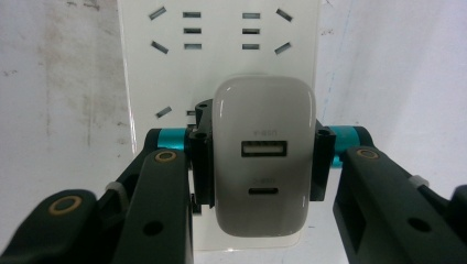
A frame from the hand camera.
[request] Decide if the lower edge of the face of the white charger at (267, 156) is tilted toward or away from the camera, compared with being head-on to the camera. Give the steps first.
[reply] Normal (right, down, forward): (-0.01, 0.22, -0.98)
Result: away
